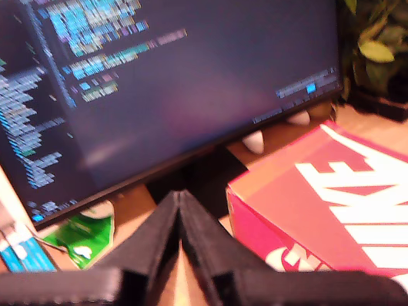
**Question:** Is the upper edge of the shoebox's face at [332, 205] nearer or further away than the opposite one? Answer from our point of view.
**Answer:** Further away.

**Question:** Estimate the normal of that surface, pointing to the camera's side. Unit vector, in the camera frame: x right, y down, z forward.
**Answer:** (-0.14, -0.79, -0.60)

